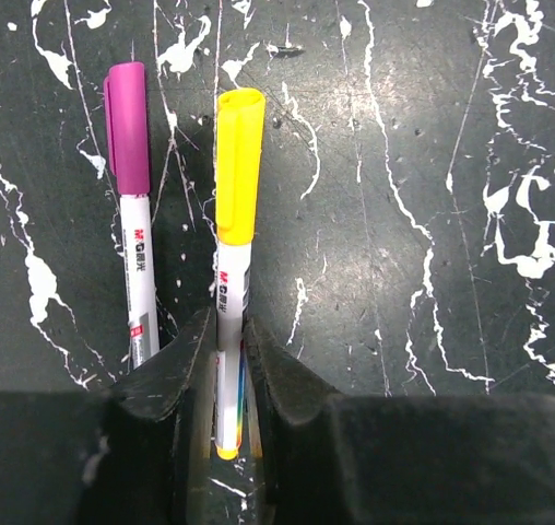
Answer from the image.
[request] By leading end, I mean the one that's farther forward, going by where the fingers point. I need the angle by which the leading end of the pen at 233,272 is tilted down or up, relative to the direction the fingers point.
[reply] 75° up
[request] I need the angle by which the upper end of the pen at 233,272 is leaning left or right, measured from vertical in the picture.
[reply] 2° right
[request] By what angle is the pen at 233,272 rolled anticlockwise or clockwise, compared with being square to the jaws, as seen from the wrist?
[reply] 2° clockwise
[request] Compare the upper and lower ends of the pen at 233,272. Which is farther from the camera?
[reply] lower
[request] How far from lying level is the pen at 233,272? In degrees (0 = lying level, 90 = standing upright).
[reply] 20°
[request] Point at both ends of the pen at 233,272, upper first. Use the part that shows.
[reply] 240,88 and 226,459
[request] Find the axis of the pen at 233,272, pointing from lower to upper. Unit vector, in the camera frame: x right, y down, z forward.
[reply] x=0.09, y=-0.83, z=-0.56
